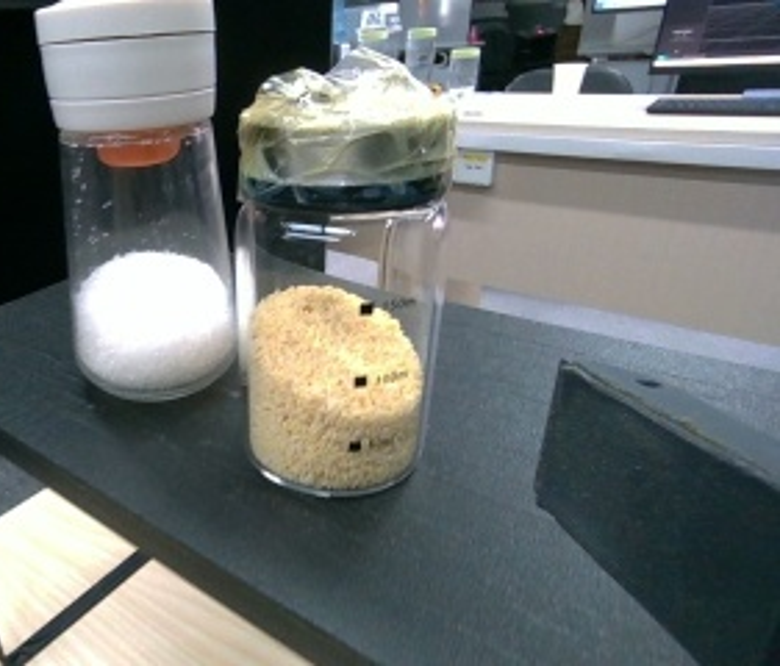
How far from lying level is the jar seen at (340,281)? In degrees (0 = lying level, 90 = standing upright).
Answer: 87°
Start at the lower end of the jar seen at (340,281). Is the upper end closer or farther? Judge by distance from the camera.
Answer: closer
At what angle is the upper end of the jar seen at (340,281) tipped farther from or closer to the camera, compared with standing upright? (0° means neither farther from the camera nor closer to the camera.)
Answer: 3° farther
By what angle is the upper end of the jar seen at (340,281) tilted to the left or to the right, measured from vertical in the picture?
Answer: 1° right
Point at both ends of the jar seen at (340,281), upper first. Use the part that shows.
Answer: (345,52) and (335,496)
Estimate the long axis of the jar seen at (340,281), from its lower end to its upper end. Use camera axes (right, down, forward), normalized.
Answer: x=0.05, y=-0.92, z=-0.39
